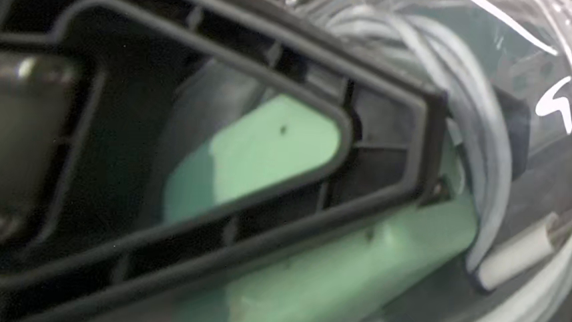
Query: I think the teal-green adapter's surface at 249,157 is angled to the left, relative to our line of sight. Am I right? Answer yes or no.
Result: yes
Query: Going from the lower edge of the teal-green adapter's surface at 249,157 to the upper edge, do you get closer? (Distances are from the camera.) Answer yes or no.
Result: no
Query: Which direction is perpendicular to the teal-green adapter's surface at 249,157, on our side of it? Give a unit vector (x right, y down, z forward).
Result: x=-0.80, y=-0.13, z=-0.59
